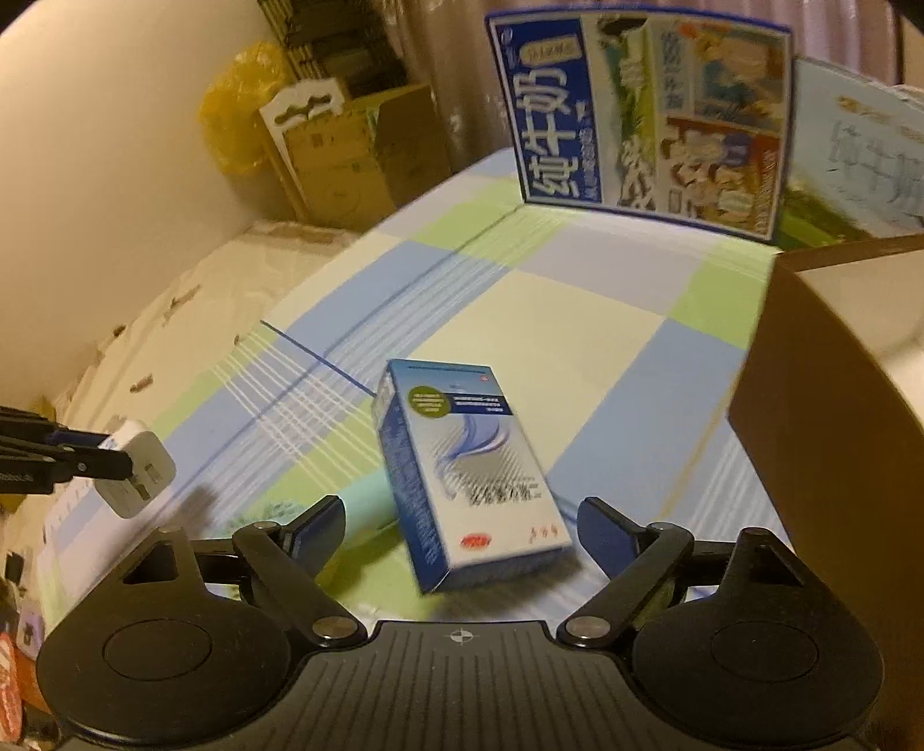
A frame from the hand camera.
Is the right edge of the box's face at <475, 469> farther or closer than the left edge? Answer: farther
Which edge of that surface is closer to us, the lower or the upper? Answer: lower
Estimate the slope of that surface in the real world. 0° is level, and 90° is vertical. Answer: 29°
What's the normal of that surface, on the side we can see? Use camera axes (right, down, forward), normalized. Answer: (0.29, -0.64, -0.71)
